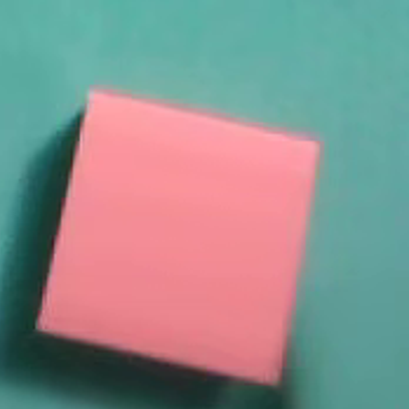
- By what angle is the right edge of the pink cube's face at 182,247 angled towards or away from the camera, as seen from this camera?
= Away from the camera by 6°
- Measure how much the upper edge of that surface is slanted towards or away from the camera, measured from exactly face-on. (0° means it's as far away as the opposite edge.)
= Towards the camera by 3°
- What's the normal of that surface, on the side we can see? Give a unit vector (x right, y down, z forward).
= [0.12, 0.02, -0.99]
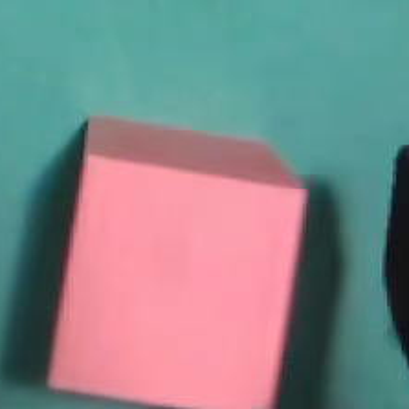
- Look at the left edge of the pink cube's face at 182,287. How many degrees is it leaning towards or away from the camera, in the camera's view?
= Towards the camera by 4°
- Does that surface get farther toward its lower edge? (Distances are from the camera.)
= Yep
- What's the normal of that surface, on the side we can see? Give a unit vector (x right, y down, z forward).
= [0.10, 0.27, -0.96]
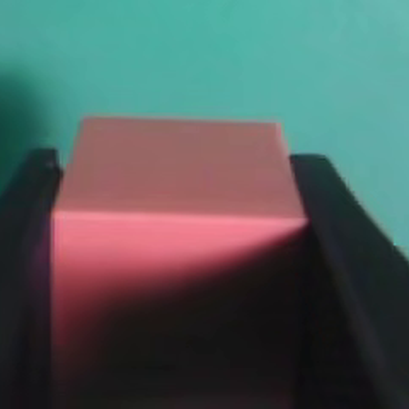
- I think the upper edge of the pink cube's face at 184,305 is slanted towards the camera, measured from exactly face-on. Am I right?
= Yep
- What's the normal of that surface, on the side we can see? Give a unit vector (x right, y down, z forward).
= [0.01, 0.46, -0.89]
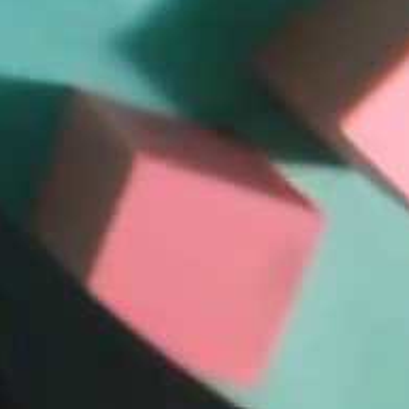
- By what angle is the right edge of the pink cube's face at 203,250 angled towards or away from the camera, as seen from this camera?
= Away from the camera by 14°
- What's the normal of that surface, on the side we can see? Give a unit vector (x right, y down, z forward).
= [0.21, 0.48, -0.85]
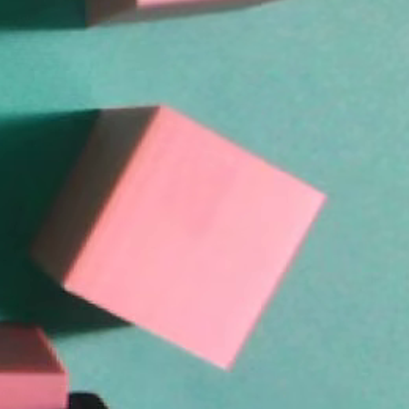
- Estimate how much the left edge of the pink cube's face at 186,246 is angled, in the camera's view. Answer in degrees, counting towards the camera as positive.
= 21
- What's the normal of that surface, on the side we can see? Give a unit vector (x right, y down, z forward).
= [0.37, 0.10, -0.92]
